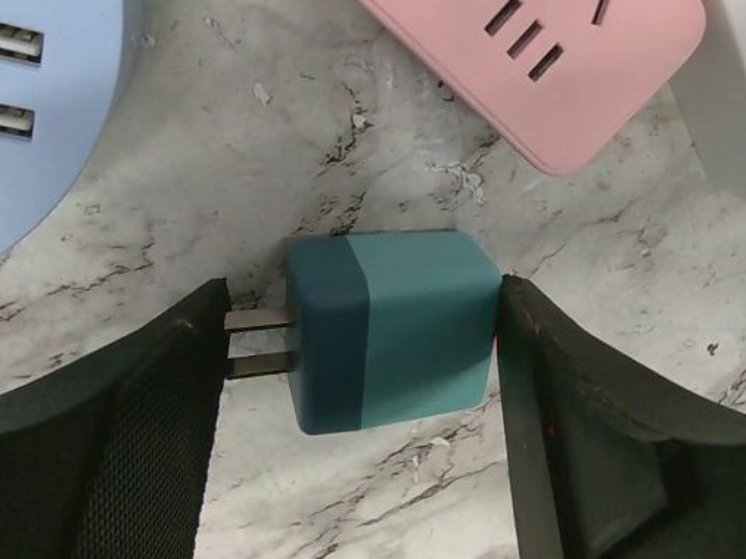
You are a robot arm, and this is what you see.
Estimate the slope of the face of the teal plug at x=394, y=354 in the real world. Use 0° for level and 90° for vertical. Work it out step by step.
Normal (right, down, forward): [0.28, 0.47, -0.84]
Up: [0.23, 0.54, -0.81]
Result: 5°
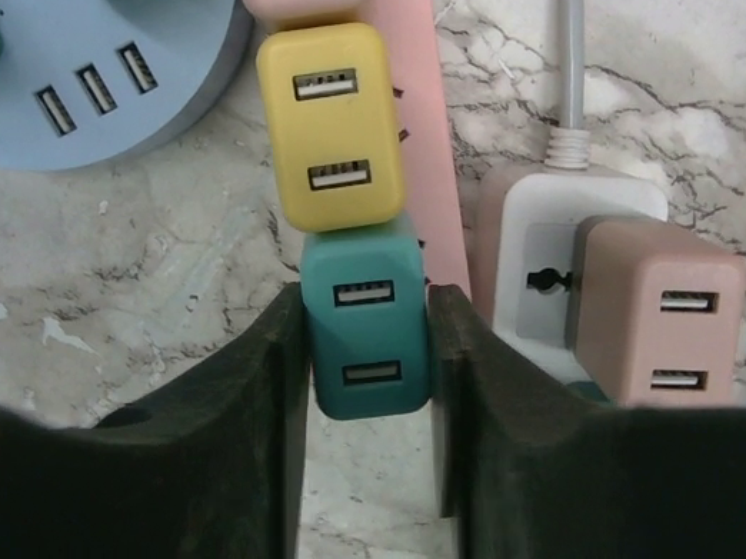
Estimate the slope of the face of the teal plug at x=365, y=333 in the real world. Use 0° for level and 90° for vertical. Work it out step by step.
Normal (right, down, forward): [0.02, 0.28, -0.96]
Up: [0.04, 0.27, -0.96]
Result: 2°
